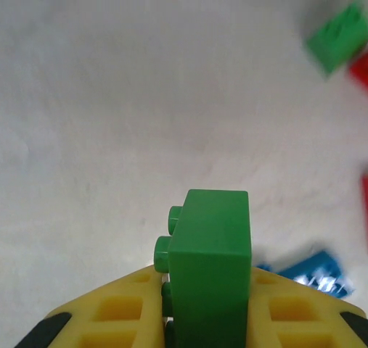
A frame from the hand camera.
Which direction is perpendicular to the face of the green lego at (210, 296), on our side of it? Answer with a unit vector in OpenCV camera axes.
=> x=-0.18, y=0.37, z=-0.91
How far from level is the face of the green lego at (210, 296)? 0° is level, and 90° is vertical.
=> 17°
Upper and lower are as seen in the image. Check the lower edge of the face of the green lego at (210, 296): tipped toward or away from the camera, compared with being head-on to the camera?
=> away
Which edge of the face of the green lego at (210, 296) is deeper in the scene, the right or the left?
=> left
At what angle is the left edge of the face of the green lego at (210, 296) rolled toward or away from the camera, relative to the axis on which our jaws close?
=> away by 7°
